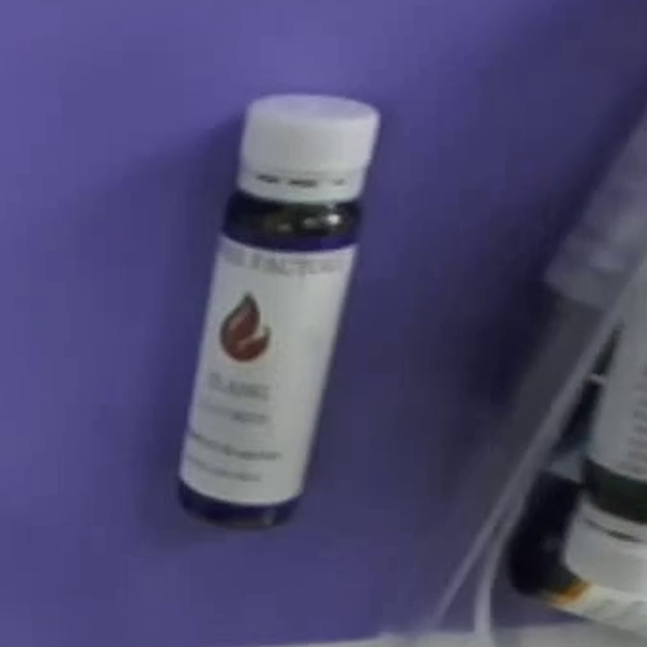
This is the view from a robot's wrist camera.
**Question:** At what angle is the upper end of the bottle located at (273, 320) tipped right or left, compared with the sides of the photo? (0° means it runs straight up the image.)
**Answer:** 12 deg right.

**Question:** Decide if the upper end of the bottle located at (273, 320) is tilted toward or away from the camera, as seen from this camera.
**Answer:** Toward the camera.

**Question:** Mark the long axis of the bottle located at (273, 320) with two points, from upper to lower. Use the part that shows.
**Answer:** (320, 96) and (229, 525)

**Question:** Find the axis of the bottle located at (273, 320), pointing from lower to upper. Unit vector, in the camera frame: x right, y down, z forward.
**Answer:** x=0.17, y=-0.94, z=-0.30

